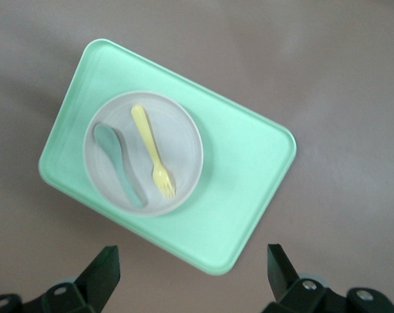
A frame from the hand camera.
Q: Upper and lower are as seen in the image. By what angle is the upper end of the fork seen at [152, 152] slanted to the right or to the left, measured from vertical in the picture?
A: 19 degrees to the left
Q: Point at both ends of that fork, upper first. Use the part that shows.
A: [136, 104] and [169, 198]
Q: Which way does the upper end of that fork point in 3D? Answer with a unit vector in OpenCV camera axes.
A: [-0.32, -0.94, -0.05]
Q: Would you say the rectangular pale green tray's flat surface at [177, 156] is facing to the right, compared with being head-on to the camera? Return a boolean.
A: false
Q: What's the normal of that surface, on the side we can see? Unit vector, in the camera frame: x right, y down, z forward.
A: [-0.17, 0.08, -0.98]
